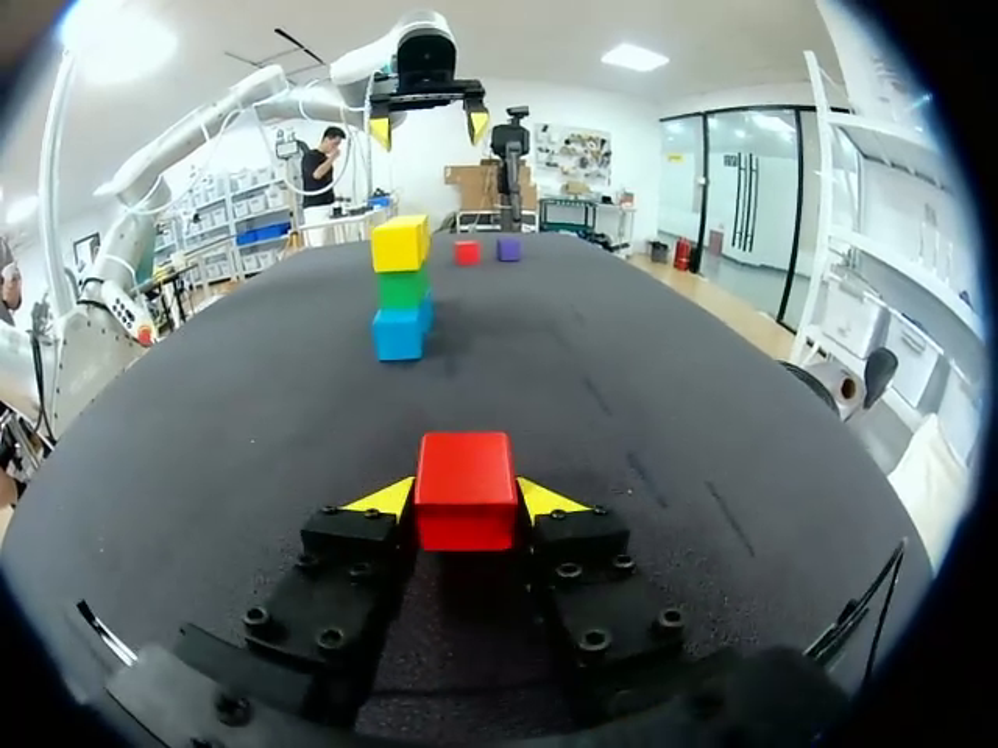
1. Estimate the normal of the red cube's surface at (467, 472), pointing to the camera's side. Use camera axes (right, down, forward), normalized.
(0.05, -0.85, -0.53)
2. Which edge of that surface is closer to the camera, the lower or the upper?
The lower edge.
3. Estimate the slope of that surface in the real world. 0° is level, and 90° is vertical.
1 degree.
